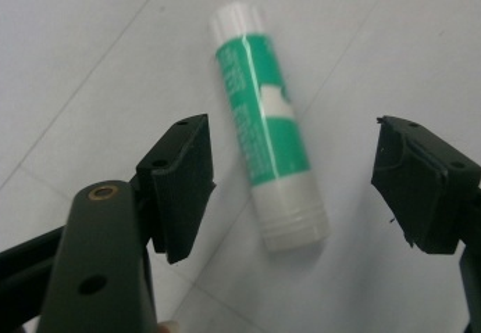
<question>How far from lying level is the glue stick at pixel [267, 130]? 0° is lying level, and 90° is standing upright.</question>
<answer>2 degrees.</answer>
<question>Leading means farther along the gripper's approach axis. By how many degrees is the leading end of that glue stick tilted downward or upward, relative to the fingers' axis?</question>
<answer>67 degrees up.</answer>
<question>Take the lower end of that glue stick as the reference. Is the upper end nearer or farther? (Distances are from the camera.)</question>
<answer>Farther.</answer>
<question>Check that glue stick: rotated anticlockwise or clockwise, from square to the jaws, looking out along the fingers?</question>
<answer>Anticlockwise.</answer>
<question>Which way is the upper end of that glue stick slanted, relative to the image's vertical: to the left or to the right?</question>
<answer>Left.</answer>
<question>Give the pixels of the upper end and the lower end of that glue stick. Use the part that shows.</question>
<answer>[234, 2] and [296, 246]</answer>
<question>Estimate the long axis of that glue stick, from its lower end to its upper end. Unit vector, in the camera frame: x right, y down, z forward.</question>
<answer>(-0.23, -0.97, 0.12)</answer>
